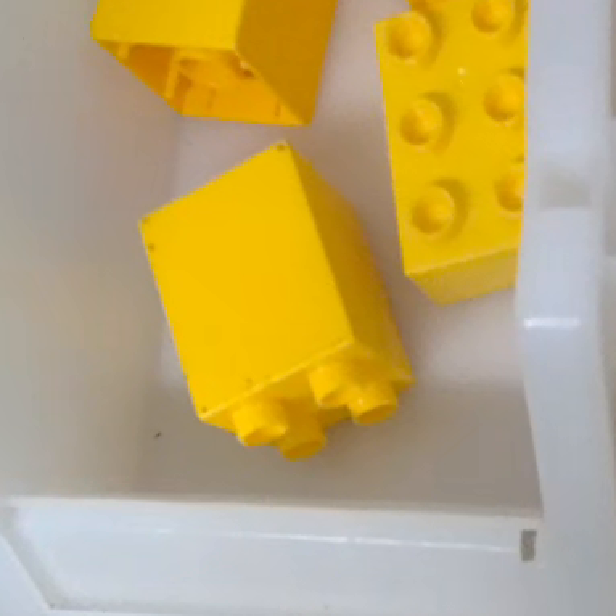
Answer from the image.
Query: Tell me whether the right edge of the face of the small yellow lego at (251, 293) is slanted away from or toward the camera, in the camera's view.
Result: Toward the camera.
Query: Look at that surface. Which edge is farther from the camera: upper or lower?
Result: The upper edge.
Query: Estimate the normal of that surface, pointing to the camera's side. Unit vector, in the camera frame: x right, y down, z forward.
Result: (-0.42, -0.26, -0.87)
